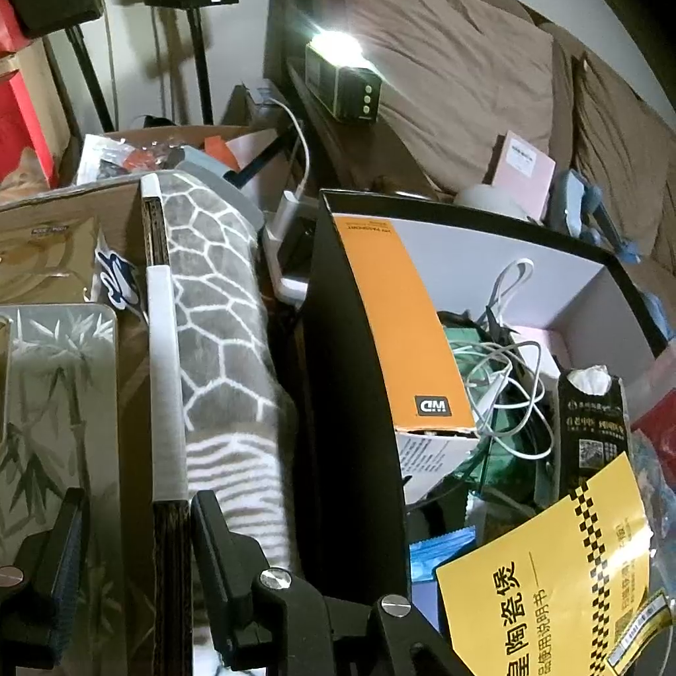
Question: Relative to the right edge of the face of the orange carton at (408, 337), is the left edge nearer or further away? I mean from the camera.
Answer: Nearer.

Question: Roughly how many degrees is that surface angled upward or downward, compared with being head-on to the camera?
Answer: 47° up.

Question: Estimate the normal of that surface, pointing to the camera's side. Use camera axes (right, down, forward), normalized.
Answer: (0.23, -0.68, -0.69)

